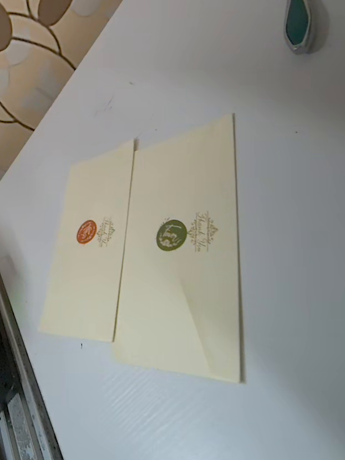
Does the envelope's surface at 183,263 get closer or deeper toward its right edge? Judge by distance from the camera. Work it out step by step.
Normal (right, down, forward): (-0.58, -0.39, -0.72)
Result: Closer
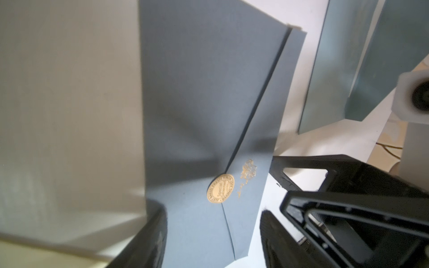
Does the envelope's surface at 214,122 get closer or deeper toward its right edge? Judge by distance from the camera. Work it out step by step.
Normal (right, down, forward): (0.51, 0.38, -0.77)
Result: Deeper
